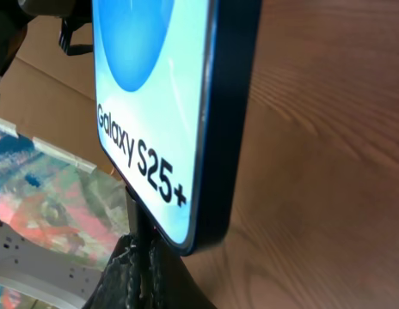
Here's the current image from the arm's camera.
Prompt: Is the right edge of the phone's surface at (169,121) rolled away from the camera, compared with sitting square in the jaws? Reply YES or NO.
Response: NO

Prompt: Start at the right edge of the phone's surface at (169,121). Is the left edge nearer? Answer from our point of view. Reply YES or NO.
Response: NO

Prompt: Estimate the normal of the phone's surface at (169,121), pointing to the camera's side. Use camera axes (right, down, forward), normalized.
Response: [-0.81, 0.09, -0.57]

